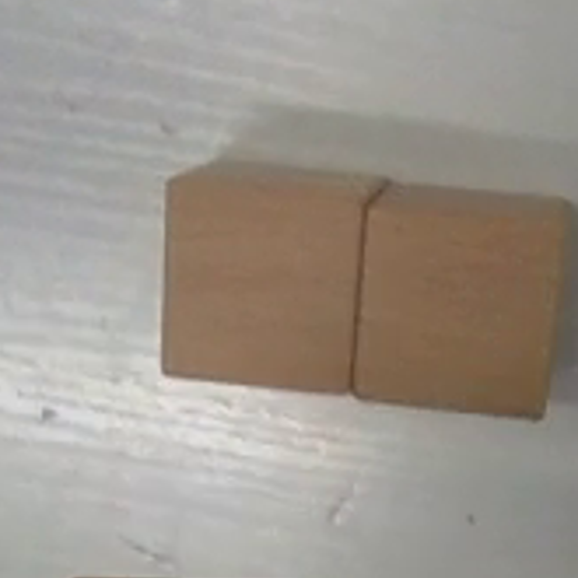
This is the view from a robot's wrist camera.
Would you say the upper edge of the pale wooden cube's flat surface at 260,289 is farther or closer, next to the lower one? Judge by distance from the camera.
closer
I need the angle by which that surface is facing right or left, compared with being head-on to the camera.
11 degrees left
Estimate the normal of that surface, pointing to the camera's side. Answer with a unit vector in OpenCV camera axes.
x=-0.17, y=0.18, z=-0.97
